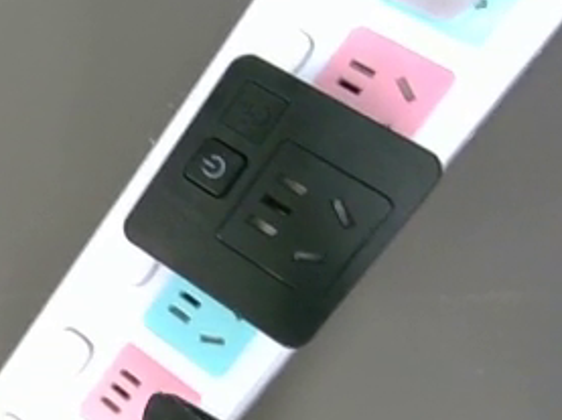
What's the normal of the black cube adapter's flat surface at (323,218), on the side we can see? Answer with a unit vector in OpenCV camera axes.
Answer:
[-0.08, -0.06, -1.00]
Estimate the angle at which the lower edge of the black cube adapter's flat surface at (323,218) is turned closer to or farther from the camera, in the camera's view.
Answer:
3° closer
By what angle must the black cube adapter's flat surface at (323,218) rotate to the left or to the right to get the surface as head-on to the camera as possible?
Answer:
turn it 2° right
